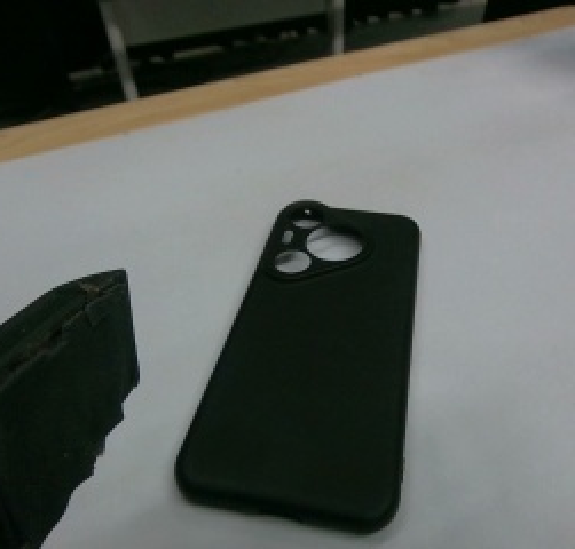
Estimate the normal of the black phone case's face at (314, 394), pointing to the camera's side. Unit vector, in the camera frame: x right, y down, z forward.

x=-0.05, y=-0.72, z=-0.69

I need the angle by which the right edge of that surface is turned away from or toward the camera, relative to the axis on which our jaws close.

0°.

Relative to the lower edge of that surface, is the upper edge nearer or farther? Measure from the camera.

Farther.

